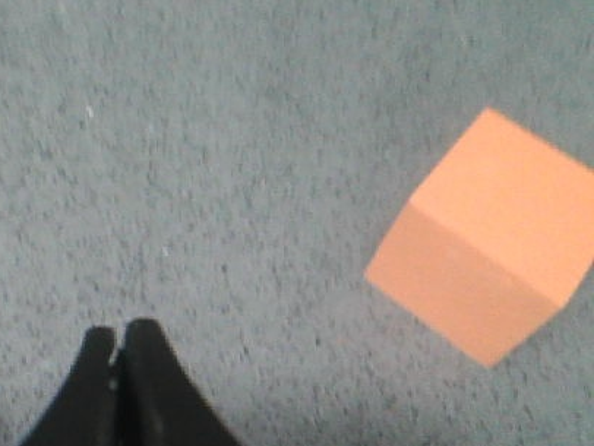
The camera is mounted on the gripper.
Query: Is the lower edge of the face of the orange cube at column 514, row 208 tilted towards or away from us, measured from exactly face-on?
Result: Towards
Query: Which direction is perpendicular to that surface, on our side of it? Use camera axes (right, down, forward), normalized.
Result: [0.20, -0.49, -0.85]
